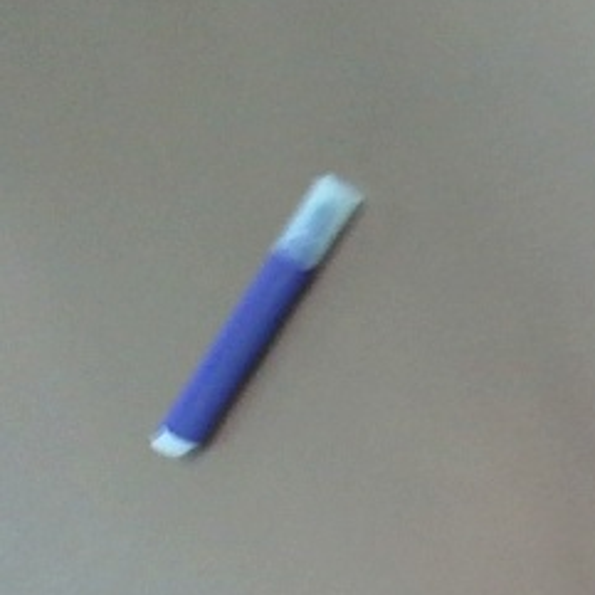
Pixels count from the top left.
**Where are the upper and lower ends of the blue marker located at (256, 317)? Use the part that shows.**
(343, 180) and (168, 457)

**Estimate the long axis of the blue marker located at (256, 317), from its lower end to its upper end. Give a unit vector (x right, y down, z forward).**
[0.52, -0.83, -0.19]

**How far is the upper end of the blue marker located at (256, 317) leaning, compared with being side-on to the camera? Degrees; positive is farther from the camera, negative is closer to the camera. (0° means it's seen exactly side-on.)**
-13

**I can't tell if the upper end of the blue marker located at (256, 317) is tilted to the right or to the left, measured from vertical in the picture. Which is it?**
right

